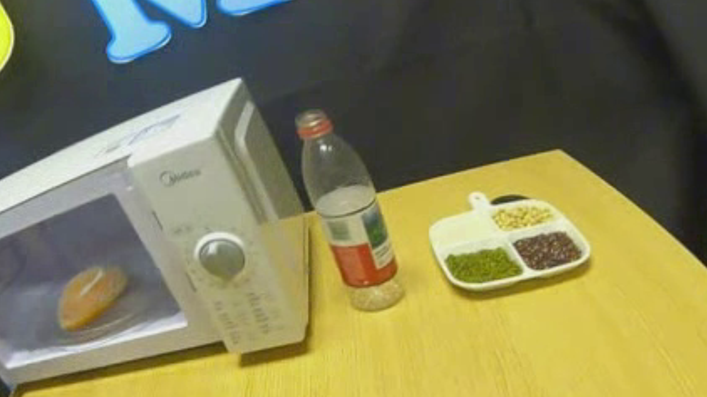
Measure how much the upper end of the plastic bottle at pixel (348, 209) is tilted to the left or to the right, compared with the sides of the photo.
20 degrees left.
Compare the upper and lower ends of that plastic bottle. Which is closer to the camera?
Upper.
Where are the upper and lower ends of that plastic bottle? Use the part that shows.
(309, 111) and (379, 309)
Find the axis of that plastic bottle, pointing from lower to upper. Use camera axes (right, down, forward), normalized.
(-0.28, -0.93, -0.22)
